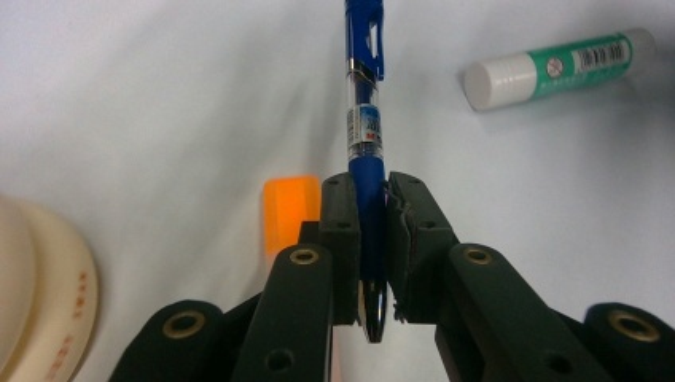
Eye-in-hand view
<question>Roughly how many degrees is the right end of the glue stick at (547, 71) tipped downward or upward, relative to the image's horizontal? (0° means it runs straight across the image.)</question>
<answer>Upward by 13°</answer>
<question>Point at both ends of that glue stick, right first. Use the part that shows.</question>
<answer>(655, 46) and (465, 90)</answer>
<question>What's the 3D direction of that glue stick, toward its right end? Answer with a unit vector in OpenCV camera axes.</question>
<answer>[0.97, -0.24, 0.07]</answer>
